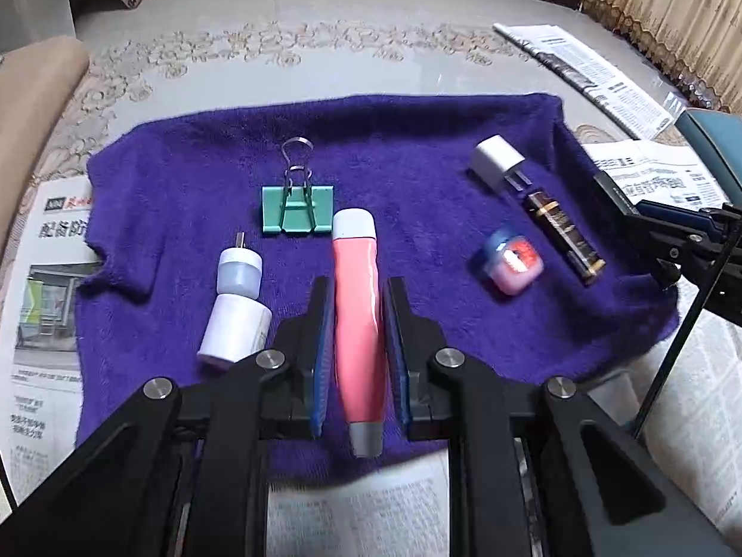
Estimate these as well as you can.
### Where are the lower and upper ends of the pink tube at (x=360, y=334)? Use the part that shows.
(x=368, y=457) and (x=352, y=209)

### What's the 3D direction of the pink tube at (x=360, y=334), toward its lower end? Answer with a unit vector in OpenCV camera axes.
x=0.08, y=0.94, z=-0.34

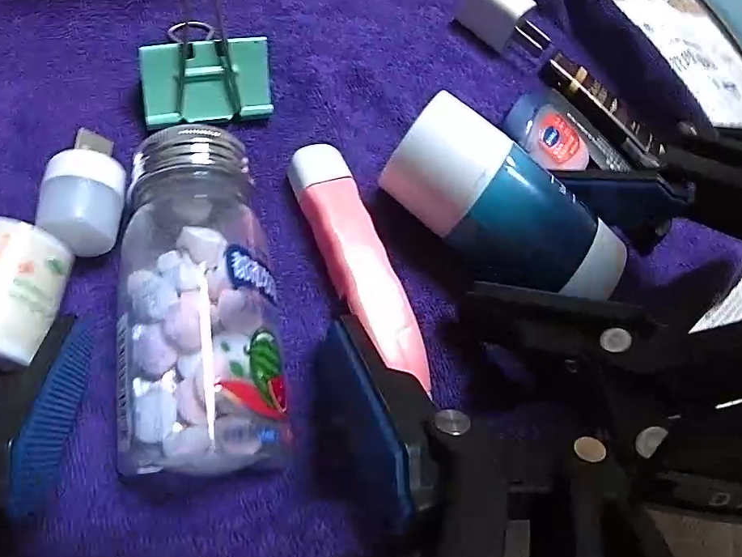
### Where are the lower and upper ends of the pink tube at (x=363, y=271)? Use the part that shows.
(x=419, y=397) and (x=301, y=148)

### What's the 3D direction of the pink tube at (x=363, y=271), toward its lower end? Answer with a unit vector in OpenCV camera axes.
x=0.42, y=0.86, z=-0.28

